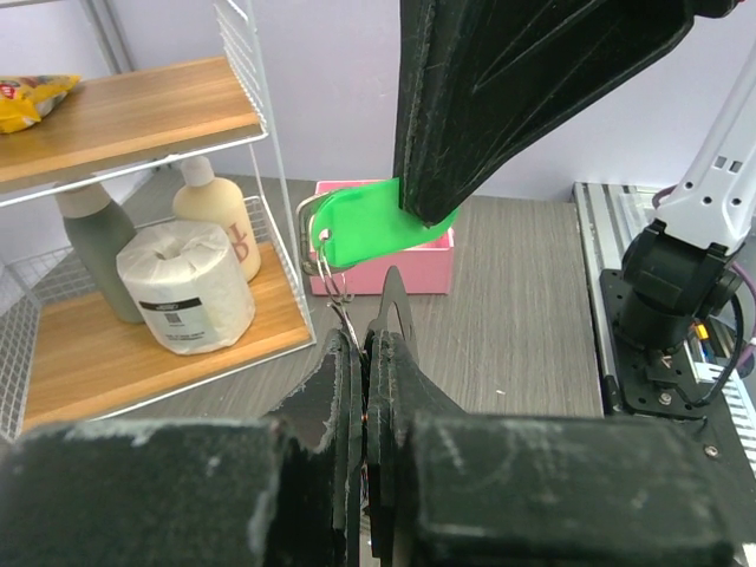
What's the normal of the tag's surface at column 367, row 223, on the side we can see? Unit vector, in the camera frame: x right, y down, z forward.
x=0.52, y=0.46, z=-0.72

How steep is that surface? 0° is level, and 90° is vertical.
81 deg

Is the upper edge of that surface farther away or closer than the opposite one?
closer

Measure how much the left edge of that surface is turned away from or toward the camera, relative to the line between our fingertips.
toward the camera by 31 deg

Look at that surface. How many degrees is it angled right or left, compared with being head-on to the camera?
right by 33 deg

